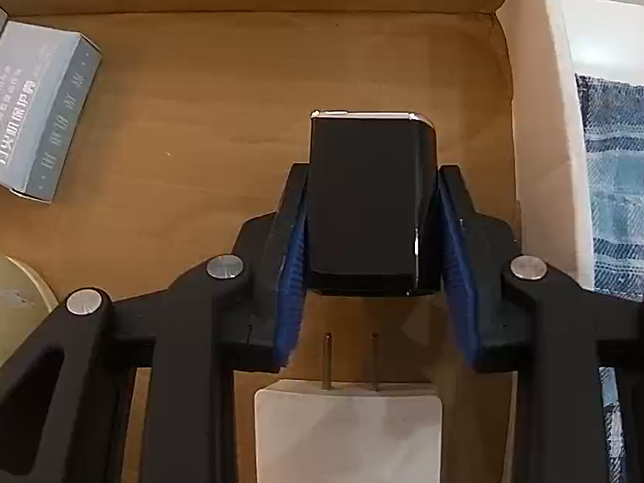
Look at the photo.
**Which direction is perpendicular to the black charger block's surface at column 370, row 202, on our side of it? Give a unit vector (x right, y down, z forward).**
(-0.12, -0.06, -0.99)

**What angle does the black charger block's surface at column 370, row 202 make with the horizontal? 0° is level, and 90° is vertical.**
10°

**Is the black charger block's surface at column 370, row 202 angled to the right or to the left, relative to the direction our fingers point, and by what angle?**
2° left

